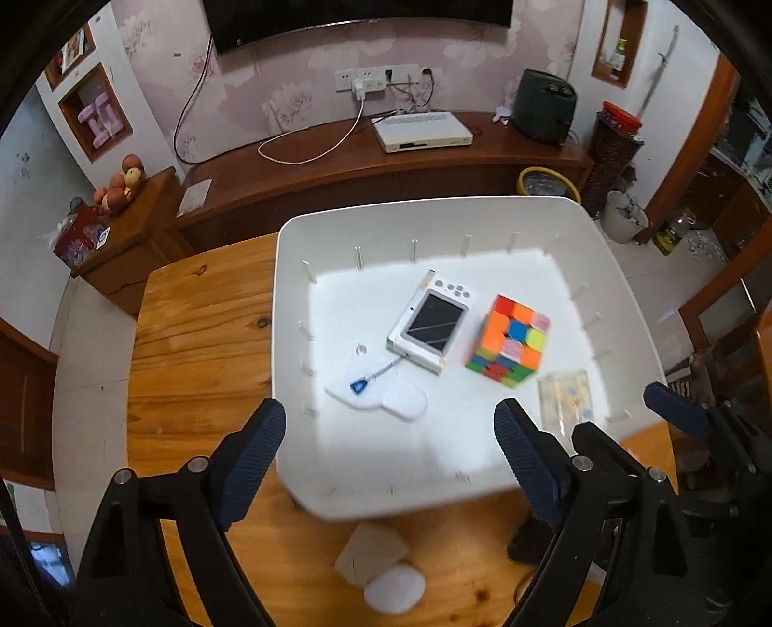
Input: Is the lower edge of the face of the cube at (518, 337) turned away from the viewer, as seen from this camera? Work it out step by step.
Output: Normal (right, down, forward): [-0.03, -0.46, -0.89]
Result: No.
